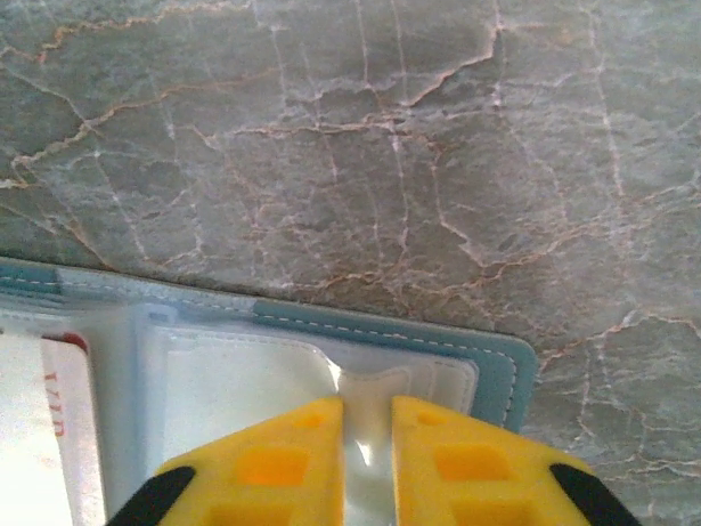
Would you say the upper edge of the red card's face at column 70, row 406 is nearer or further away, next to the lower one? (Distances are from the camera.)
Nearer

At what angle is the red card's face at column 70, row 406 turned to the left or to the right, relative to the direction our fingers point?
6 deg to the left

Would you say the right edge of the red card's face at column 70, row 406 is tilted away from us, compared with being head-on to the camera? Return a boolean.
False

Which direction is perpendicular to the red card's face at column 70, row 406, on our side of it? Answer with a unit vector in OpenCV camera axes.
x=-0.15, y=0.32, z=-0.94

